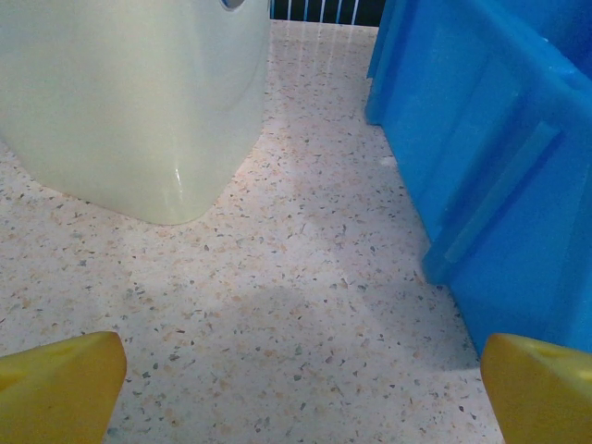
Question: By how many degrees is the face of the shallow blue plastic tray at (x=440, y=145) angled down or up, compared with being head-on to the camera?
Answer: down by 4°

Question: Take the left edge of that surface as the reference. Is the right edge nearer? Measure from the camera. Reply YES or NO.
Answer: YES

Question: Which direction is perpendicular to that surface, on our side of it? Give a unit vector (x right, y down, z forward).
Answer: x=-0.99, y=0.08, z=-0.06

